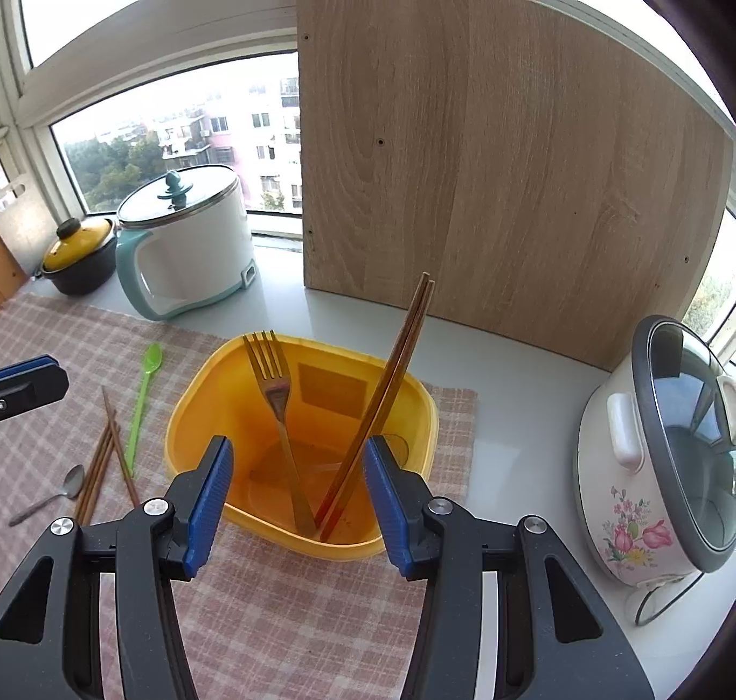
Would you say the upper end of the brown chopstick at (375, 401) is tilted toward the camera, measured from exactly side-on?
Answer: Yes
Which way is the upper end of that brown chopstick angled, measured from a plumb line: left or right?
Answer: Right
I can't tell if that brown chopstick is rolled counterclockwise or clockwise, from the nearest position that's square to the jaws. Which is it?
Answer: Clockwise
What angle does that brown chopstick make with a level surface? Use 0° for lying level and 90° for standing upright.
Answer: 60 degrees
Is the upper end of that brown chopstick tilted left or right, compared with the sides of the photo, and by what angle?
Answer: Right by 24 degrees
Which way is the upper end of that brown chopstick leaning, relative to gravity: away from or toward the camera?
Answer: Away
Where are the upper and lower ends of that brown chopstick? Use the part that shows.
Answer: (426, 272) and (315, 525)
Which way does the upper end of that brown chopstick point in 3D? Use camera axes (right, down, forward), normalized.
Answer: [0.32, -0.86, -0.39]
